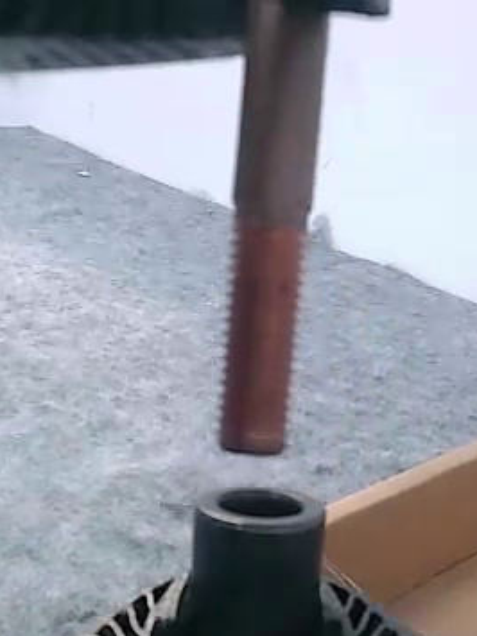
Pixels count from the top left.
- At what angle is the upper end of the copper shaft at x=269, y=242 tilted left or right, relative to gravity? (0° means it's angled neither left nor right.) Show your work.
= Ends: upper x=292, y=2; lower x=249, y=453
Axis, lower to upper (right, down, forward): [0.10, -0.99, 0.04]
Up: [0.14, -0.92, -0.37]
Result: left by 4°
